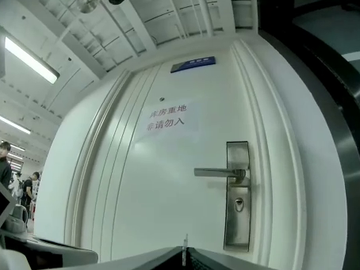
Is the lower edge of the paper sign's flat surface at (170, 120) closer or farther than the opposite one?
Closer
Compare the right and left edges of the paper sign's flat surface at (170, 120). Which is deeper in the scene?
The left edge
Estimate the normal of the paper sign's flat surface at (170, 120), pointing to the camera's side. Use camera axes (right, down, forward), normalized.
x=-0.35, y=-0.58, z=-0.74
